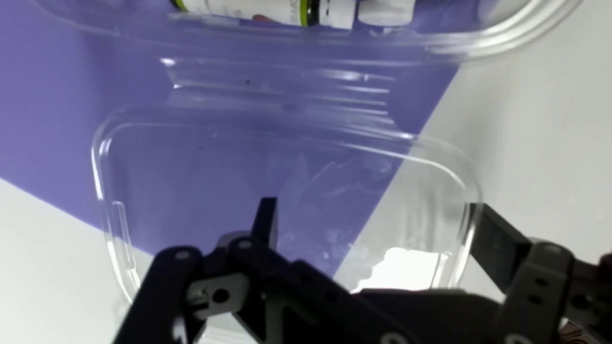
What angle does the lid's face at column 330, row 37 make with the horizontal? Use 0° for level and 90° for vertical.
2°
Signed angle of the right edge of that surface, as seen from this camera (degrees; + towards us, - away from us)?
3
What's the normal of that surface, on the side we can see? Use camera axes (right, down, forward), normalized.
[-0.12, 0.21, -0.97]
